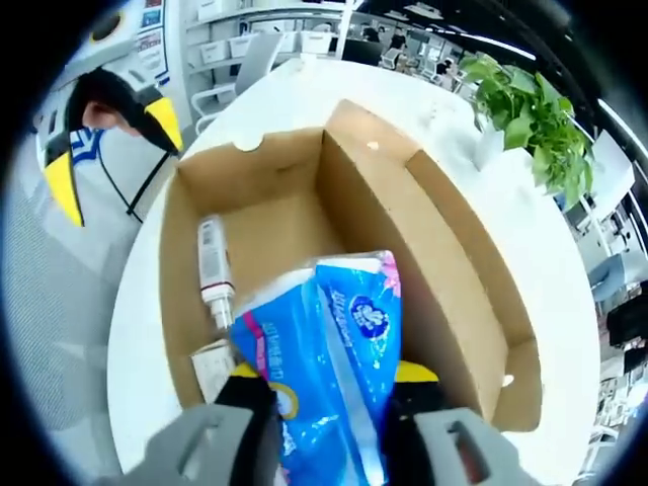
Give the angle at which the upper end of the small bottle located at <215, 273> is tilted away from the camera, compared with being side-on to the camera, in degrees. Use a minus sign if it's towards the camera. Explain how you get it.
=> Ends: upper <210, 216>; lower <225, 329>
Axis, lower to upper (right, down, forward): [-0.33, -0.84, 0.43]
Result: 27
